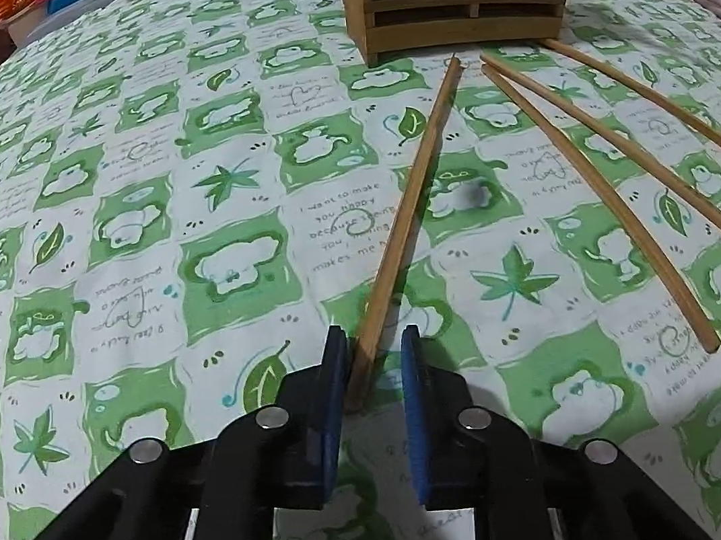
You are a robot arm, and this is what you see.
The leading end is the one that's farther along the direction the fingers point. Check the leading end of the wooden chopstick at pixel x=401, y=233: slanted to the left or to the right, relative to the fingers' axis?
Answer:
to the right
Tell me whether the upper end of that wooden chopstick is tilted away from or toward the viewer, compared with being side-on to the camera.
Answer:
away from the viewer
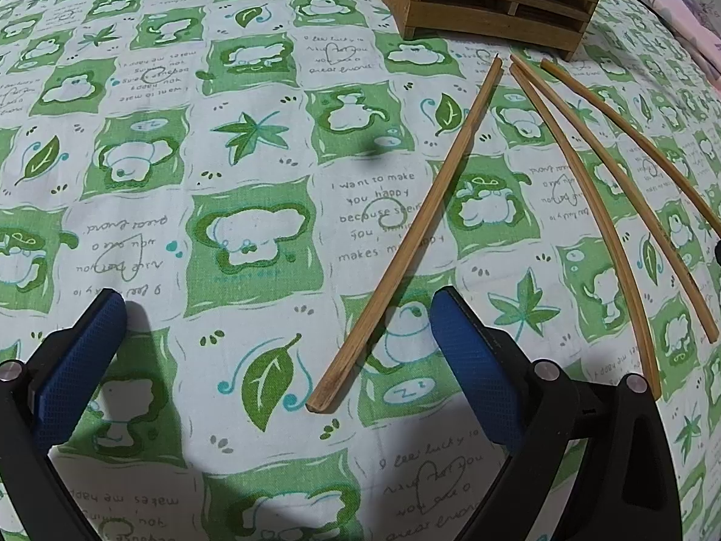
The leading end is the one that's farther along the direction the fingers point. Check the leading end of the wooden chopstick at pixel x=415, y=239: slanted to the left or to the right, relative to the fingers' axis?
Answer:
to the right
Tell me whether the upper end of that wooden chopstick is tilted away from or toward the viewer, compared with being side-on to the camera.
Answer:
away from the viewer
